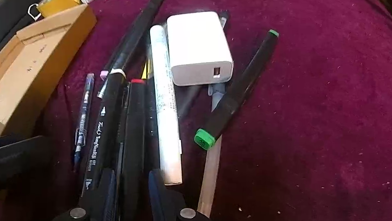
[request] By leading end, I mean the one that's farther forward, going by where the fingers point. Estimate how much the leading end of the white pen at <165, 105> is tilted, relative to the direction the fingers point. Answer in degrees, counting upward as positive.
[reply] 50
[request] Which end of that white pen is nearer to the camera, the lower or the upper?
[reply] Lower.
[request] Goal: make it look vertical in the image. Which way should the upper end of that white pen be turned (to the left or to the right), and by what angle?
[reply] Turn it 6° right.
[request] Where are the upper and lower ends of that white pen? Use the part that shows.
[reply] <155, 25> and <172, 185>
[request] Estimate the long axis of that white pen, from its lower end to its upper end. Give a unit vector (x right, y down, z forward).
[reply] x=-0.15, y=-0.89, z=0.44
